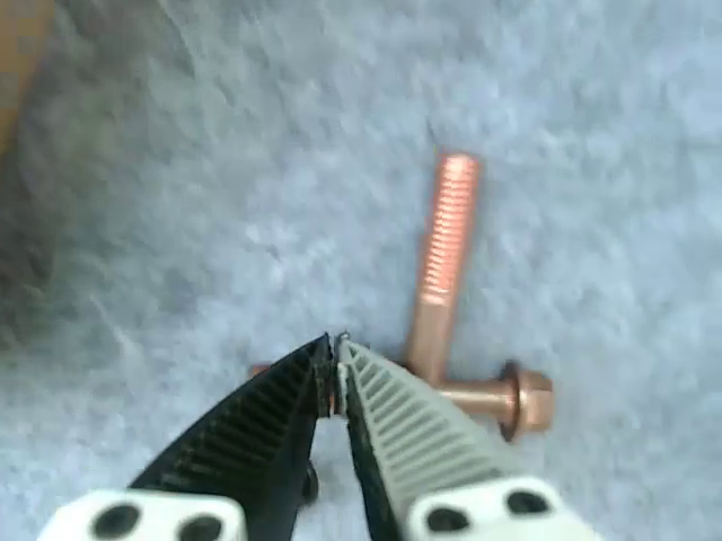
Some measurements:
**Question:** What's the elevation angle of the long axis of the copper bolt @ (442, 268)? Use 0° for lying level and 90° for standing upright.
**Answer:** 0 deg

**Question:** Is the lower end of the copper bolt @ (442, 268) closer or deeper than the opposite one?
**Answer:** Deeper

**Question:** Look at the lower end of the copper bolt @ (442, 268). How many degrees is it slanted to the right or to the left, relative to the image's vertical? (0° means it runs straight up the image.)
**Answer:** 10 deg left

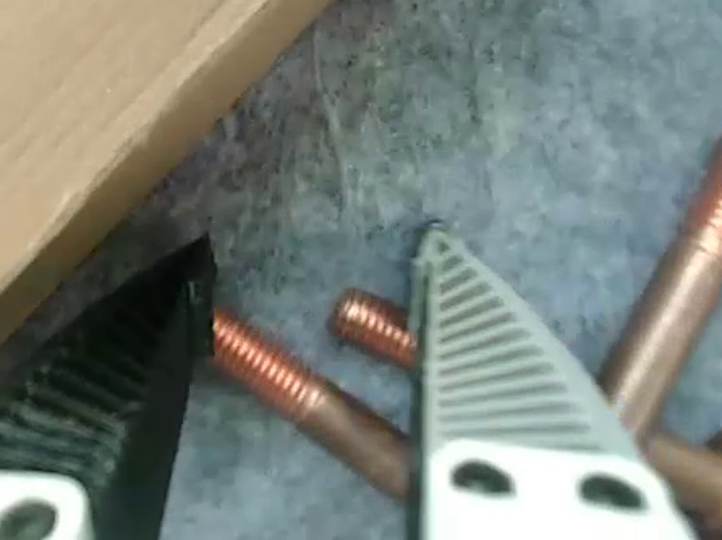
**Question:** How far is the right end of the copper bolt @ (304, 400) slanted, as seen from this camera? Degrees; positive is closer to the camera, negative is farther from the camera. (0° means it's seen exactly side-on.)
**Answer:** -6

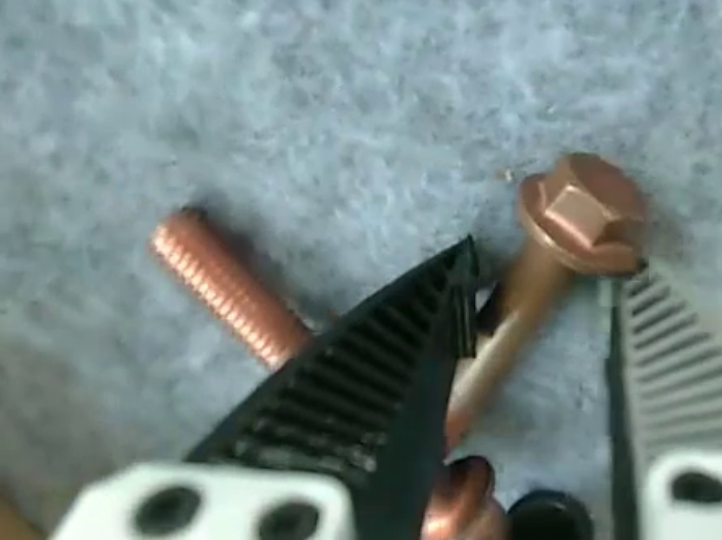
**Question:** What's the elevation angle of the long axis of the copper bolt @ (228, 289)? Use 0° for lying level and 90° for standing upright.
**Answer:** 16 deg

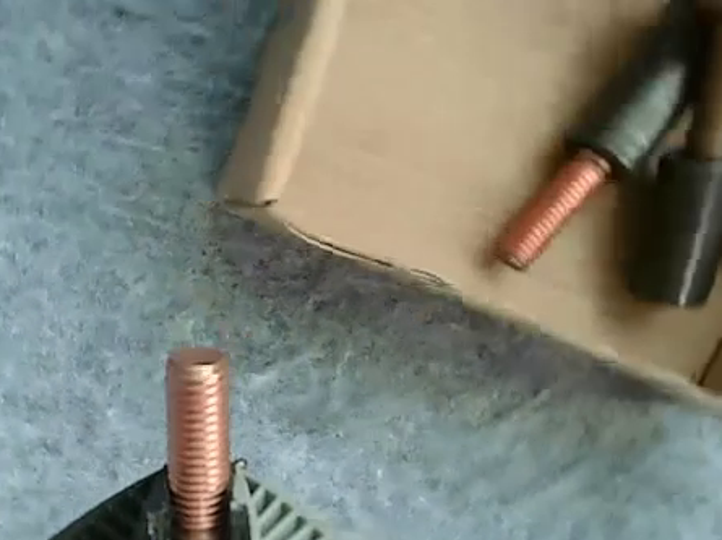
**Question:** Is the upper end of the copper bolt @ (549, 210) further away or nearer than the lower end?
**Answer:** Further away

